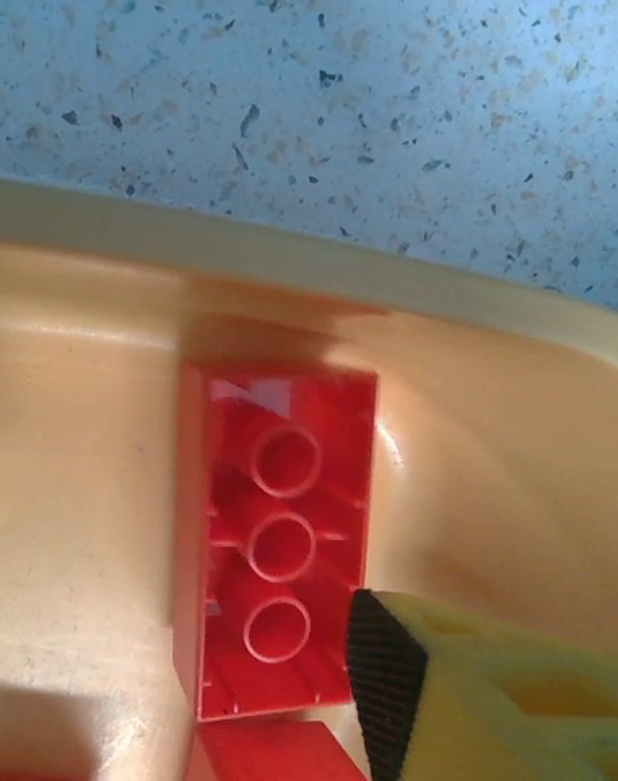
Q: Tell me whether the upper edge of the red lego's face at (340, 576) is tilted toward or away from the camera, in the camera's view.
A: Toward the camera.
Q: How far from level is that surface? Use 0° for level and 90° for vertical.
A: 5 deg.
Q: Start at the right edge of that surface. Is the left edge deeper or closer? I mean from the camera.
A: Closer.
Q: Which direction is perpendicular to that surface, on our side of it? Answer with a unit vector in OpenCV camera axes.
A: [0.34, 0.14, -0.93]
